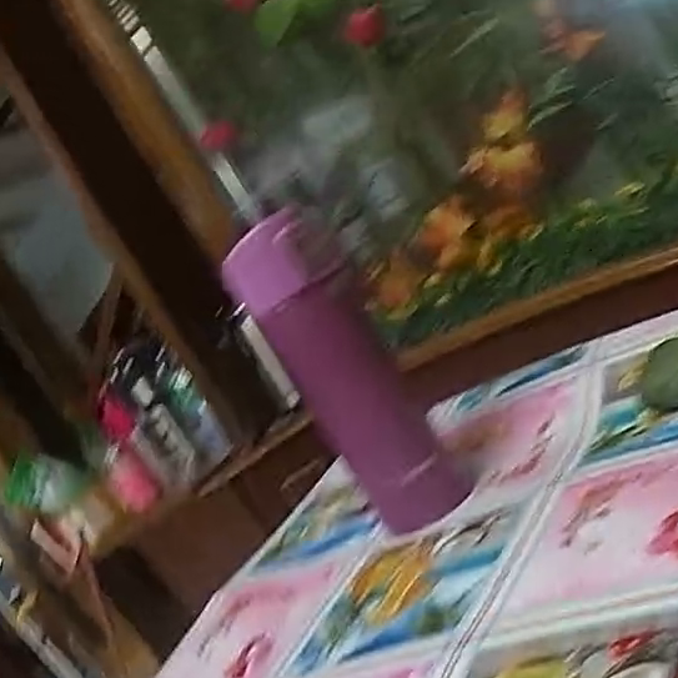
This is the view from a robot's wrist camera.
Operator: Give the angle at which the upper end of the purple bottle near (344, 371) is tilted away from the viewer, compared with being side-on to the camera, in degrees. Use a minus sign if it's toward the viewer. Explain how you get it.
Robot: Ends: upper (258, 223); lower (431, 523)
Axis, lower to upper (right, down, forward): x=-0.49, y=-0.87, z=-0.08
Result: -8
